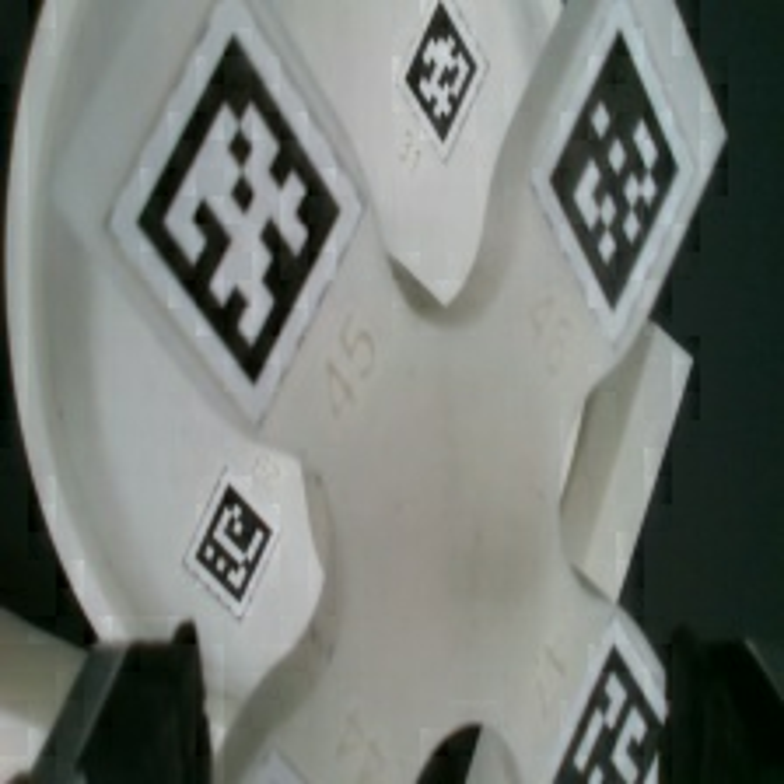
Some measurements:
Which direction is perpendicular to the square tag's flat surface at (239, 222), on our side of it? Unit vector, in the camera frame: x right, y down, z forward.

(0.31, 0.18, -0.93)

